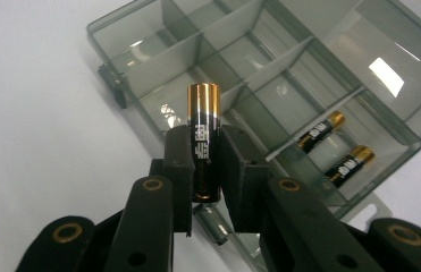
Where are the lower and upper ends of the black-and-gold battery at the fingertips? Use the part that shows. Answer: (x=206, y=202) and (x=204, y=83)
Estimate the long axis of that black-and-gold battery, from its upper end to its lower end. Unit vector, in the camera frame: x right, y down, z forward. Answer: x=0.01, y=1.00, z=-0.07
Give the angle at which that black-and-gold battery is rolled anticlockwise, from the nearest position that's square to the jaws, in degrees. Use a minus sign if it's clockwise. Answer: 1
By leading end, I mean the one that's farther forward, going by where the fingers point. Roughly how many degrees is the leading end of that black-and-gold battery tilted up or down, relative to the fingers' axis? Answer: Up by 68 deg.
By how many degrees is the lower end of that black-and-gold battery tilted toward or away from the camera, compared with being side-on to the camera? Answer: Toward by 3 deg.
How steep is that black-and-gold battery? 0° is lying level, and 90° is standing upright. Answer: 12 deg.
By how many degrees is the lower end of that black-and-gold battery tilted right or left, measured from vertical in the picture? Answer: Right by 1 deg.
